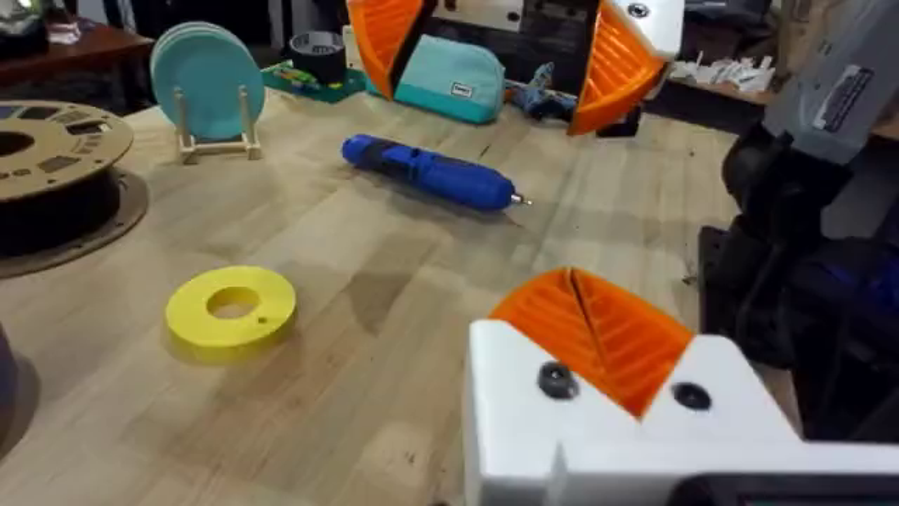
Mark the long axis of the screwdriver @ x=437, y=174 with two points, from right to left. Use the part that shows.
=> x=529, y=204 and x=343, y=143
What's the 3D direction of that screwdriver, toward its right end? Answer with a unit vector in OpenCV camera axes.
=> x=0.89, y=0.34, z=-0.32
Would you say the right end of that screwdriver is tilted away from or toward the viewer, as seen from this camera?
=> Toward.
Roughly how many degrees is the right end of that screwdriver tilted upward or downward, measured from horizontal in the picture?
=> Down by 18 deg.
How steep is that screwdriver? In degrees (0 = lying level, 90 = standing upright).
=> 1 deg.
